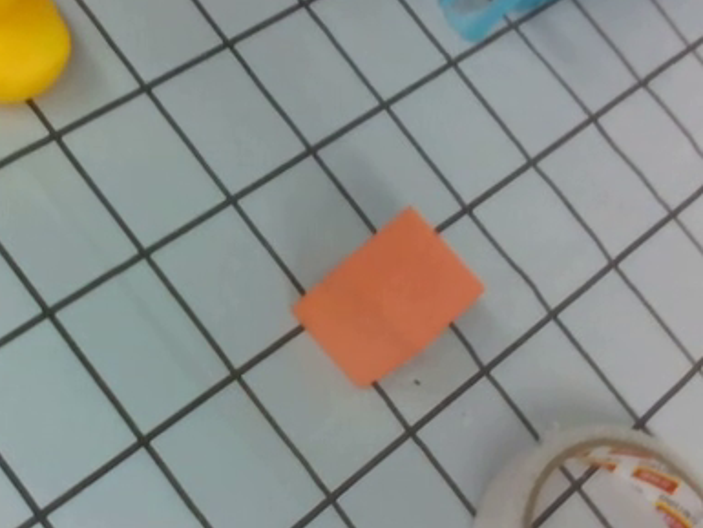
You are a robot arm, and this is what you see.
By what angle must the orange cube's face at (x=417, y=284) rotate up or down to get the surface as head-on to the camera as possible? Turn it 25° down
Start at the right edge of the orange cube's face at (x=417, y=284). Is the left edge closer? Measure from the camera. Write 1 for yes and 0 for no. 1
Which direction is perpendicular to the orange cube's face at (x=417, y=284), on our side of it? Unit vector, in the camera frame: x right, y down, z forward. x=0.46, y=-0.39, z=-0.80
